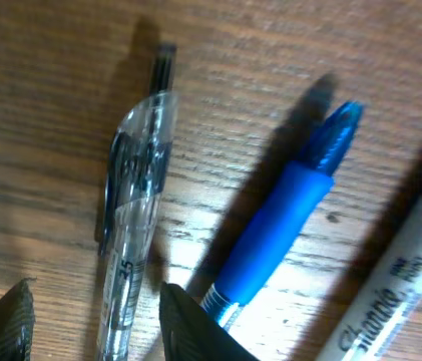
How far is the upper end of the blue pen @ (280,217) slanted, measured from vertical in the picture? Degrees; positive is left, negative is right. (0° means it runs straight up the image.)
-33
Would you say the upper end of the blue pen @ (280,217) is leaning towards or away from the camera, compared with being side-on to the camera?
towards
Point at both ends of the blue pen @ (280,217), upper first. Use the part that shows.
(355,102) and (213,319)
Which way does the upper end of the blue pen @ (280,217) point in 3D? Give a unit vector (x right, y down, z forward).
x=0.46, y=-0.87, z=-0.17
